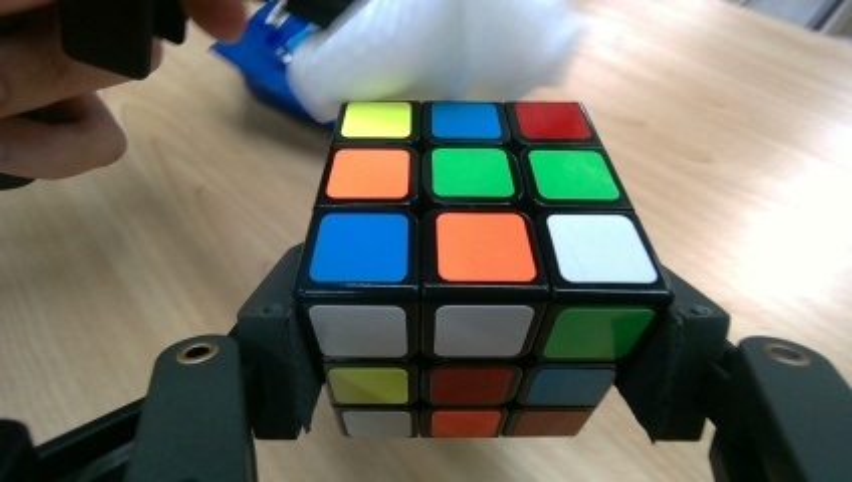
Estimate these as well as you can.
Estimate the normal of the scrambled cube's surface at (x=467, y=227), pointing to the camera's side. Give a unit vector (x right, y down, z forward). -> [0.02, -0.64, -0.77]
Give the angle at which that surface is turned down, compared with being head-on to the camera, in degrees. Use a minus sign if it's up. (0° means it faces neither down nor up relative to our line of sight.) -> -42
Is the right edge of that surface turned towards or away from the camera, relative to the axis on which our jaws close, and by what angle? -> 0°
